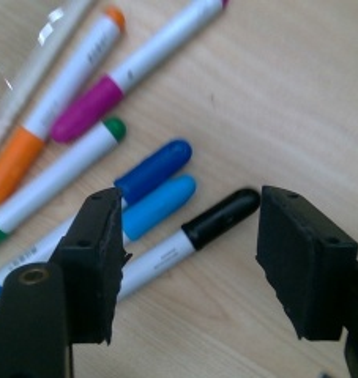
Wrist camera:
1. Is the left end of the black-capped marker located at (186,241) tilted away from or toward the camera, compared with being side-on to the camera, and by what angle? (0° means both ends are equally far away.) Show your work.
Ends: left (113,289); right (258,193)
Axis, right to left (right, down, forward): x=-0.83, y=0.55, z=-0.06
Result: 0°
